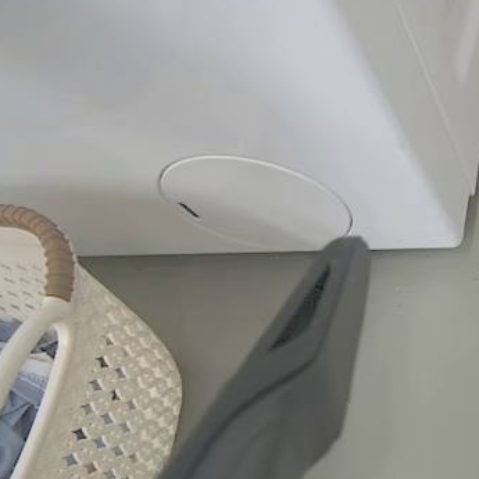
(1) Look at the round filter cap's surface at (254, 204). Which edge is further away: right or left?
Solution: The left edge
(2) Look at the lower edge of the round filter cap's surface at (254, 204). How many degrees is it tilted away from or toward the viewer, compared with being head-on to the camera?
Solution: Away from the viewer by 63°
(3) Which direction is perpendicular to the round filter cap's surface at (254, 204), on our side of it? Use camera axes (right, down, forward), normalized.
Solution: (-0.27, 0.88, -0.39)
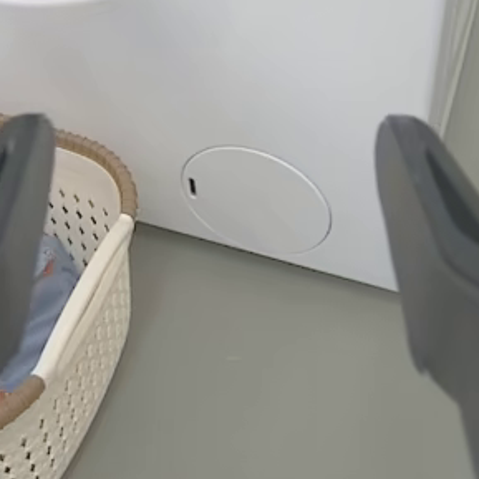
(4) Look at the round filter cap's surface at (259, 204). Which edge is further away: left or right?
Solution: The left edge
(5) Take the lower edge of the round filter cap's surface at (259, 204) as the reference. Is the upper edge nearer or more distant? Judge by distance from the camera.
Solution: Nearer
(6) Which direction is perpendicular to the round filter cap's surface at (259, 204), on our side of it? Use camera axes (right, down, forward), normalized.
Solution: (-0.34, 0.76, -0.55)
